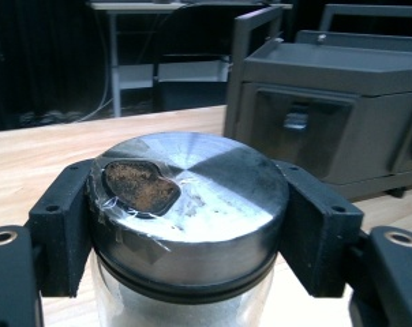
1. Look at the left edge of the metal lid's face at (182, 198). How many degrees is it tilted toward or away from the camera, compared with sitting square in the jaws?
0°
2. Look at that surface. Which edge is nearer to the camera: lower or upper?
lower
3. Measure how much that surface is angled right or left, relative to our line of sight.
right by 6°
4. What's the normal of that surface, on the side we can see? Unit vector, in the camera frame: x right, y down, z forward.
[0.12, -0.81, -0.57]
